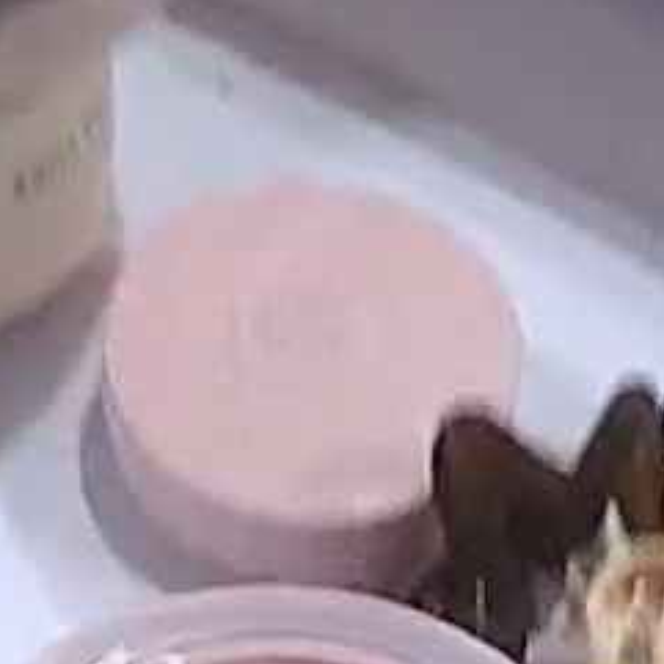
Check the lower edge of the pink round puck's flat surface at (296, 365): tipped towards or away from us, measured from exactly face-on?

towards

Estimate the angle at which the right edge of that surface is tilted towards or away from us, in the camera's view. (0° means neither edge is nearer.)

0°

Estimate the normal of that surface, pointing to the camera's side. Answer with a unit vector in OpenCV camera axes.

[0.02, -0.57, -0.82]

